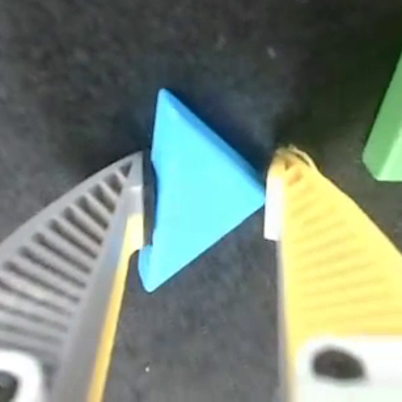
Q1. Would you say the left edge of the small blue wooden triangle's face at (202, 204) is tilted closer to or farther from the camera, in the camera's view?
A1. Closer.

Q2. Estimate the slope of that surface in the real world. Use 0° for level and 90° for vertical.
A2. 7°.

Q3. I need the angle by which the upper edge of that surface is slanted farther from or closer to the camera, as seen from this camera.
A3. Closer by 39°.

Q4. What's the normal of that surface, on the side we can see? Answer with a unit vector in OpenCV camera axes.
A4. (0.12, 0.62, -0.78)

